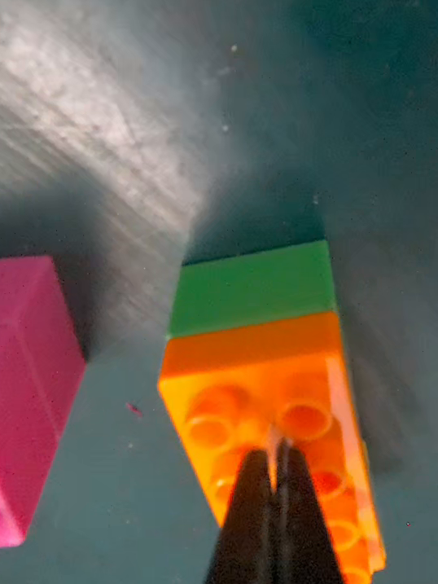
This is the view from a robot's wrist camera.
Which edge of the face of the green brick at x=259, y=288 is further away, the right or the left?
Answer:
Left
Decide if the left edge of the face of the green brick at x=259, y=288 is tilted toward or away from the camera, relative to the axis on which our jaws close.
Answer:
Away
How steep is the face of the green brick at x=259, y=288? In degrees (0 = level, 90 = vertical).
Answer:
88 degrees
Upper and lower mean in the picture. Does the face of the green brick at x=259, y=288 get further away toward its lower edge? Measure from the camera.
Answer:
No
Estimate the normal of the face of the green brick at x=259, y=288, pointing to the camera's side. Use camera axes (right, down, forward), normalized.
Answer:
[-0.24, -0.78, -0.58]
